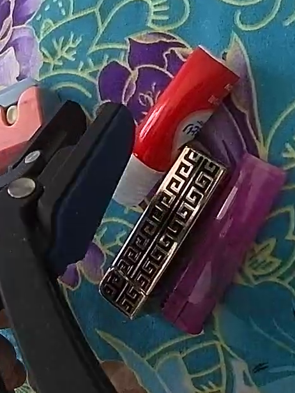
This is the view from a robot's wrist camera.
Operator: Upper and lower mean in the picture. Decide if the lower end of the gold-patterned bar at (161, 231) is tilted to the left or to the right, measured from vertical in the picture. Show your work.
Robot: Ends: lower (114, 309); upper (208, 152)
Result: To the left.
